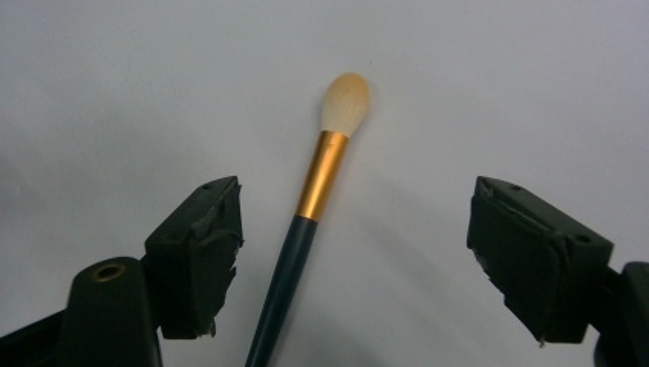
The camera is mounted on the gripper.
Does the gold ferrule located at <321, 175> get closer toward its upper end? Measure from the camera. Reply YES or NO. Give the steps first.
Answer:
Ends: upper <335, 132>; lower <308, 218>
Axis, lower to upper (right, down, forward): [0.29, -0.92, 0.27]
Result: NO
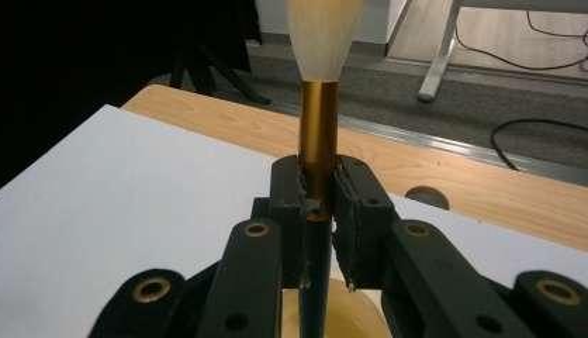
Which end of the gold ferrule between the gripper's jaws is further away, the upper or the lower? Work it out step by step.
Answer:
Ends: lower <321, 220>; upper <317, 81>
Axis, upper to lower (right, down, forward): [0.05, 0.98, 0.21]
Result: lower
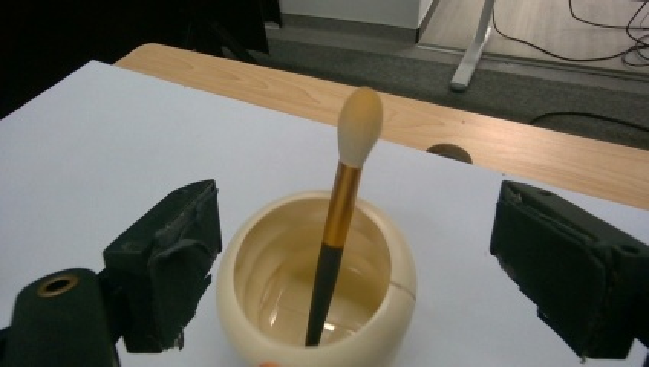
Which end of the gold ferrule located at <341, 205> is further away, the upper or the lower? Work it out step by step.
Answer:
Ends: lower <332, 246>; upper <350, 165>
Axis, upper to lower (right, down, forward): [-0.17, 0.89, 0.43]
Result: lower
